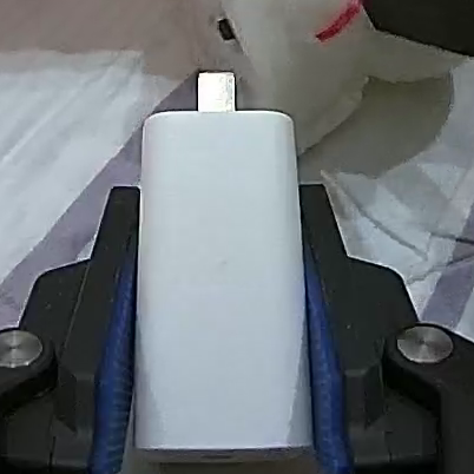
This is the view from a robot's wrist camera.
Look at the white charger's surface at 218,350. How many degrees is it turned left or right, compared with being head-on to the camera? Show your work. Normal (right, down, forward): [0.11, -0.25, -0.96]
Result: 5 degrees right
